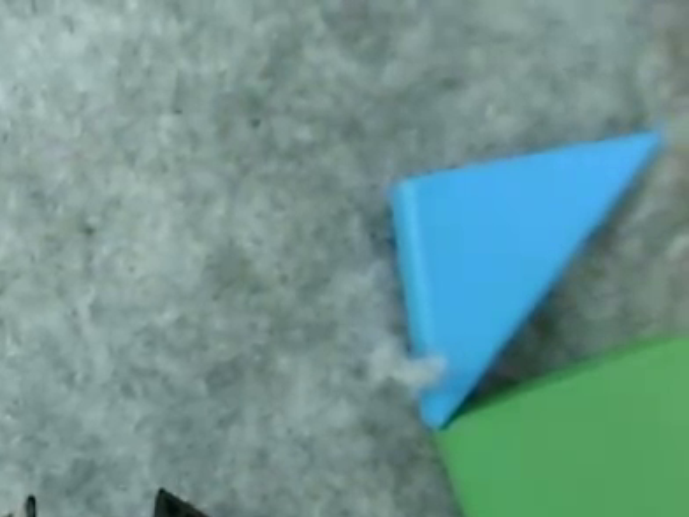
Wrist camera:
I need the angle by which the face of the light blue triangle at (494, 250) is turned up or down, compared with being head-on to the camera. 5 degrees up
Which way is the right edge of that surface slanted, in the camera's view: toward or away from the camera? away
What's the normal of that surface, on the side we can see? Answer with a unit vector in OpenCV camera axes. x=0.15, y=-0.08, z=-0.99
